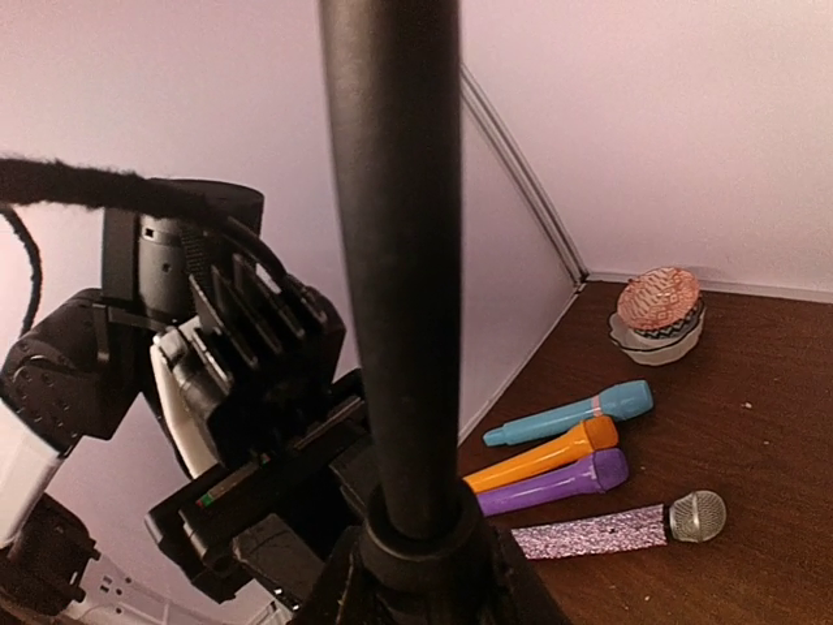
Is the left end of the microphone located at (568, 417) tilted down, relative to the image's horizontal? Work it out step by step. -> Ends: left (484, 441); right (650, 389)
Result: Yes
